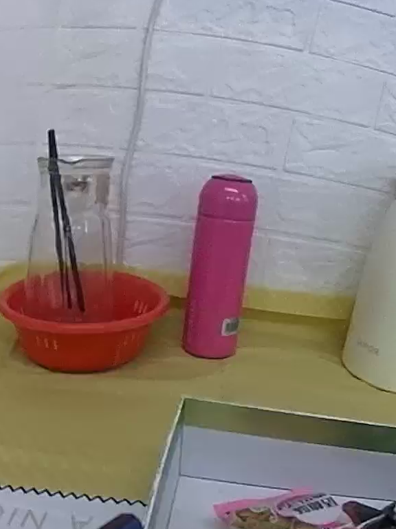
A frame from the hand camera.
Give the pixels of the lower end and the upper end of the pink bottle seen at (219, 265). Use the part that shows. (210, 358) and (231, 174)
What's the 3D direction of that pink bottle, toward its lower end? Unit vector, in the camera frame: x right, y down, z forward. x=-0.09, y=0.97, z=0.22
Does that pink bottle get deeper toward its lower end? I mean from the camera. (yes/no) yes
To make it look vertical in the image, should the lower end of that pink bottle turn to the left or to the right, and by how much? turn it right by 6 degrees
